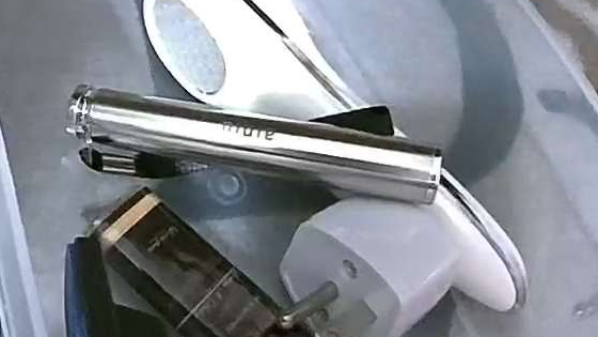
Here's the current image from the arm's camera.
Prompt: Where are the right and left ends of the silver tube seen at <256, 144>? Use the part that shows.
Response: <441, 176> and <69, 110>

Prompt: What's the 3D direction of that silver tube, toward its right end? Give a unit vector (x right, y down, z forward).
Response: x=0.98, y=0.18, z=0.00

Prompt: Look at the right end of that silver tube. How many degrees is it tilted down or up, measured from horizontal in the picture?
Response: 10° down.

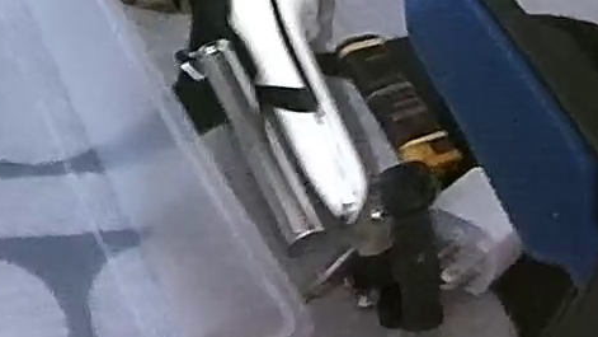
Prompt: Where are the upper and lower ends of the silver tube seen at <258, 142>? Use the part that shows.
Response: <208, 42> and <308, 241>

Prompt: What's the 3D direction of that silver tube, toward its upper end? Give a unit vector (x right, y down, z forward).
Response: x=-0.43, y=-0.81, z=0.41

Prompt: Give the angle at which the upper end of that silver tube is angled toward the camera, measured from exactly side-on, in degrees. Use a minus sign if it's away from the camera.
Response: -28

